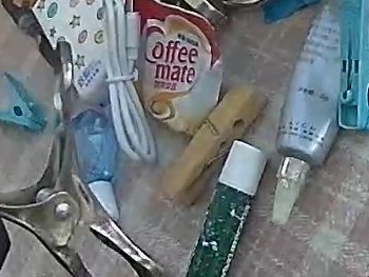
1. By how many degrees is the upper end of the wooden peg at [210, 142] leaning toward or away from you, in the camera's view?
Toward me by 8 degrees.
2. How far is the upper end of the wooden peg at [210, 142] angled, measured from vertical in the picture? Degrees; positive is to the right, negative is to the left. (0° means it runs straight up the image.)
39
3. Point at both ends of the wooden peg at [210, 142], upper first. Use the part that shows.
[256, 86] and [166, 199]
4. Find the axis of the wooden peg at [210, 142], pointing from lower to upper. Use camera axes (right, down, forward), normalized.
(0.63, -0.76, -0.16)
